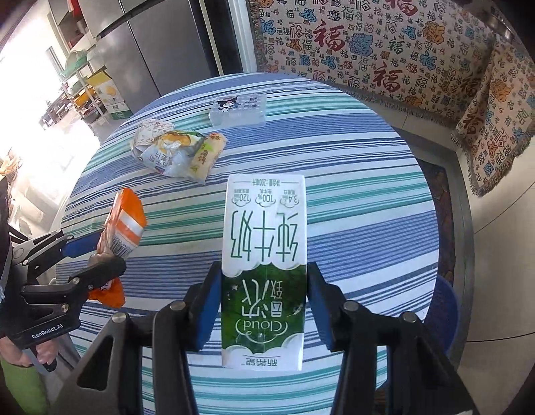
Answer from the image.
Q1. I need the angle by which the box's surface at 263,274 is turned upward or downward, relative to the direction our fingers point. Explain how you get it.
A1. Normal (right, down, forward): (-0.02, -0.31, -0.95)
Fingers: (-0.02, -0.24, 0.97)
Result: 32 deg upward

